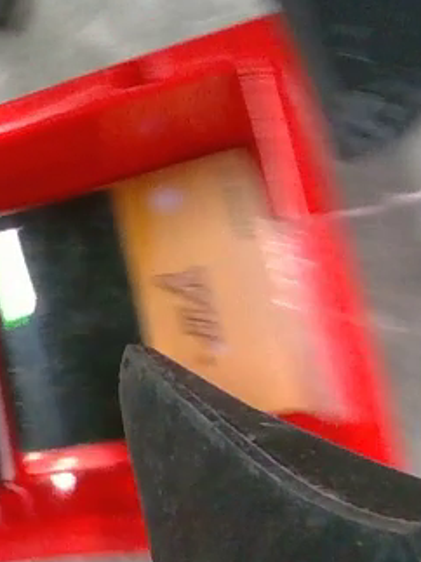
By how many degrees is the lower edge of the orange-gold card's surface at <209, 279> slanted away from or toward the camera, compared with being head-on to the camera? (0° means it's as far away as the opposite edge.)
Toward the camera by 2°.
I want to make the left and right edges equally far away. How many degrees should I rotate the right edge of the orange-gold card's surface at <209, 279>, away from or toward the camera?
Turn it away from the camera by 4°.
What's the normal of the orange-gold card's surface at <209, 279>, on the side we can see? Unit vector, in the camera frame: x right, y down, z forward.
x=-0.07, y=-0.03, z=-1.00
